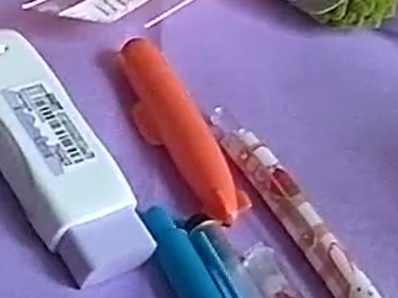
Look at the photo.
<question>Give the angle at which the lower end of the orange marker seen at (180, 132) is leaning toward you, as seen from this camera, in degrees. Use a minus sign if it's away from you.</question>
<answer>34</answer>
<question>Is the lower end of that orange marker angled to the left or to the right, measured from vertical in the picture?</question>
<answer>right</answer>
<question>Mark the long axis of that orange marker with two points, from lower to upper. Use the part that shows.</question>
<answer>(231, 224) and (126, 43)</answer>
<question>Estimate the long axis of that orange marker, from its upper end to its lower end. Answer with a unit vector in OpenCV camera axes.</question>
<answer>x=0.43, y=0.74, z=-0.52</answer>
